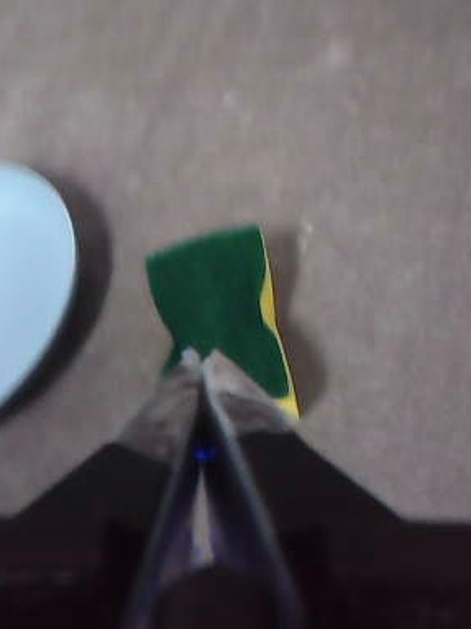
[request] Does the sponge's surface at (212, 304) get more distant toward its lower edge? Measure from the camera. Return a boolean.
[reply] False
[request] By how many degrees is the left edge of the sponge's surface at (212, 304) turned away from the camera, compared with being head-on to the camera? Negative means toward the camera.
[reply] 19
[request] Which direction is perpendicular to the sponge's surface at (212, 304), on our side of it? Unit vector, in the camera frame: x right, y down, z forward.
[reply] (-0.28, -0.31, -0.91)
